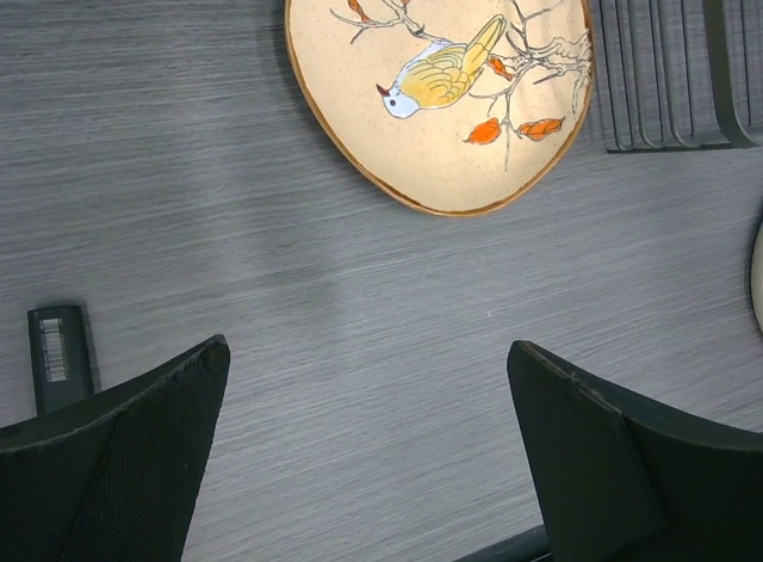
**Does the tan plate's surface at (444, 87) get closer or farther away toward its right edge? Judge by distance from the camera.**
farther away

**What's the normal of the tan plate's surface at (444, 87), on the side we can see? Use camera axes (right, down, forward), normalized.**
x=0.30, y=0.06, z=-0.95

